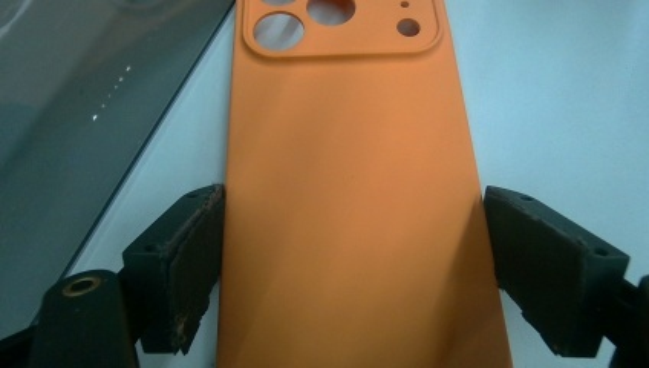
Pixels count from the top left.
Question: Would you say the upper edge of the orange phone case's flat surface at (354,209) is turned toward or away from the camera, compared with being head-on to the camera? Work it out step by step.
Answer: Normal (right, down, forward): x=-0.01, y=-0.31, z=-0.95
Result: Away.

